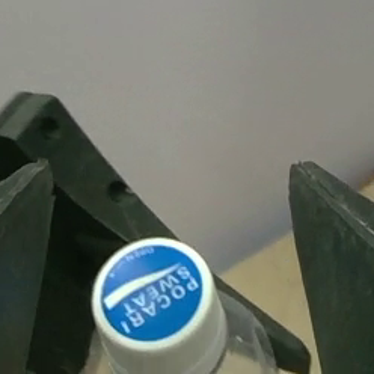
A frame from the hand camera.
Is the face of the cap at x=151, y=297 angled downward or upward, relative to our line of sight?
Up

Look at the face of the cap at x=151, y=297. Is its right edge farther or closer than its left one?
Closer

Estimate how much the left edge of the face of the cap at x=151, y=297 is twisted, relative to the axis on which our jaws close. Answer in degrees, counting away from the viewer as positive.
11

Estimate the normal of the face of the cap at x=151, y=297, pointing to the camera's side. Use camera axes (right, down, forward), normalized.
[-0.17, -0.53, -0.83]

